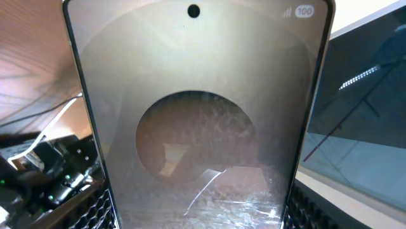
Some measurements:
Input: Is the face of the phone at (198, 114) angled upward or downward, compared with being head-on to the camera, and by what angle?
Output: down by 22 degrees
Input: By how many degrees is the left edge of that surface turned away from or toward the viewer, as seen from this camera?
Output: away by 3 degrees
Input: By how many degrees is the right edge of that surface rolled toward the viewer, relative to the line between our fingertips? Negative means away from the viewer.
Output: 1
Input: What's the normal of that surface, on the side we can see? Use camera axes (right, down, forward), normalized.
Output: [-0.03, 0.38, -0.93]
